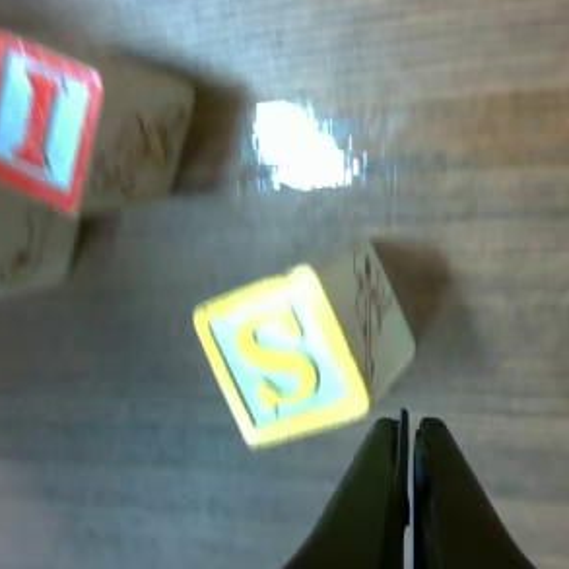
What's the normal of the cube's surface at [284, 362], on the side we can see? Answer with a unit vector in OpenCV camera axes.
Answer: x=-0.40, y=0.29, z=-0.87
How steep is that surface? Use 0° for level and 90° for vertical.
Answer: 5°.
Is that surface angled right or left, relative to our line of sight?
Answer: Left.
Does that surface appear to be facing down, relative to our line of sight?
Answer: Yes.
